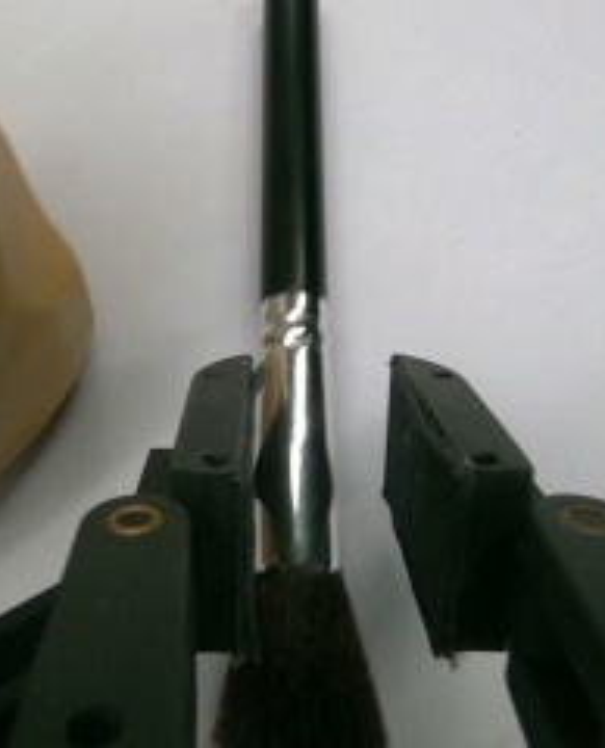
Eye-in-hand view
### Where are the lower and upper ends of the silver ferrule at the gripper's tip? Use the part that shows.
<294, 568> and <296, 294>

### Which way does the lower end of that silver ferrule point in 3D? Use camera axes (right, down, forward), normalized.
[0.00, 0.93, -0.37]

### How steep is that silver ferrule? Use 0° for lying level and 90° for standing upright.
5 degrees

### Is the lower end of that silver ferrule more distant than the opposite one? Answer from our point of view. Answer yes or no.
no

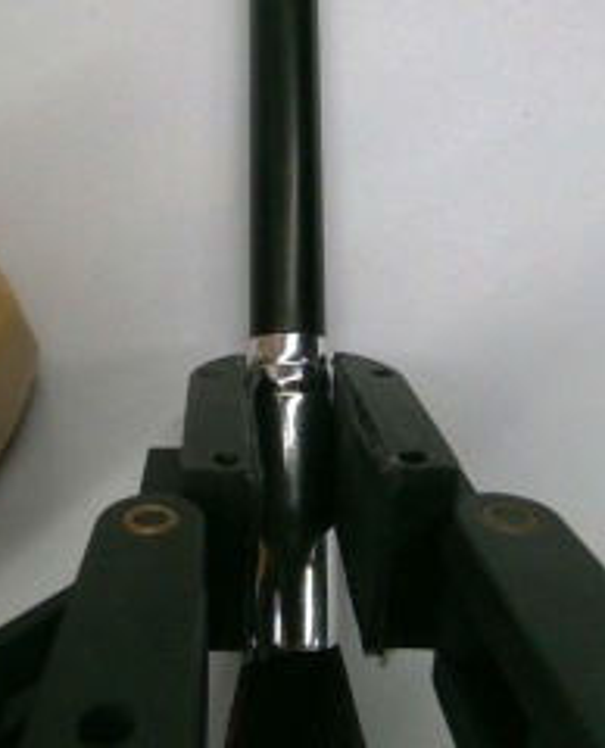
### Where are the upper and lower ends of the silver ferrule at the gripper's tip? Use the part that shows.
<293, 334> and <296, 654>

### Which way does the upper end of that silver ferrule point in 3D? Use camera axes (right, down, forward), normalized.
[-0.01, -1.00, 0.10]

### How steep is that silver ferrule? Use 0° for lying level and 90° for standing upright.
2 degrees

